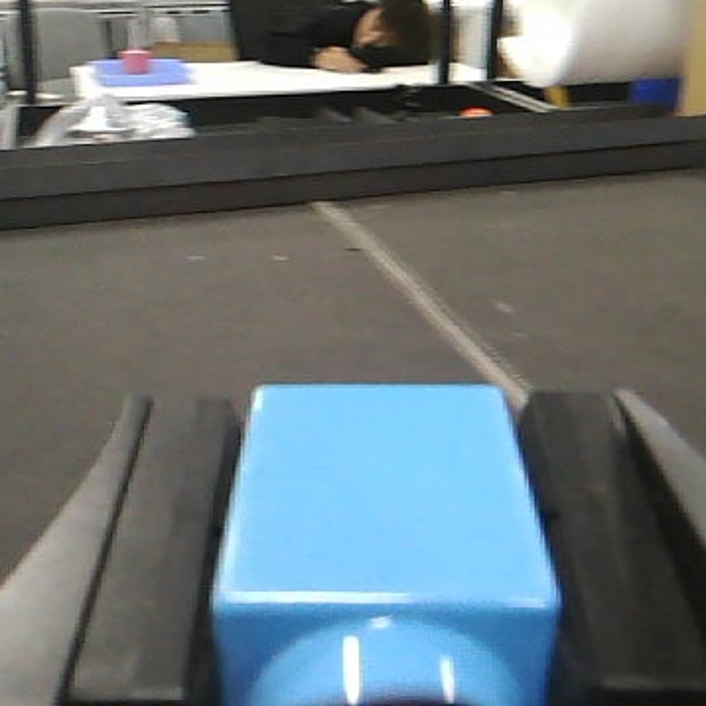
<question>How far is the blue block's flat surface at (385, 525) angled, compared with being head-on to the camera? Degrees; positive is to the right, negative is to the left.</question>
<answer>4</answer>
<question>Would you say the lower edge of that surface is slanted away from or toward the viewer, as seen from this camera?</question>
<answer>Toward the viewer</answer>
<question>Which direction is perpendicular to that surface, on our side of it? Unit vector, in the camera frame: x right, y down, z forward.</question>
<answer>x=0.02, y=-0.87, z=-0.50</answer>
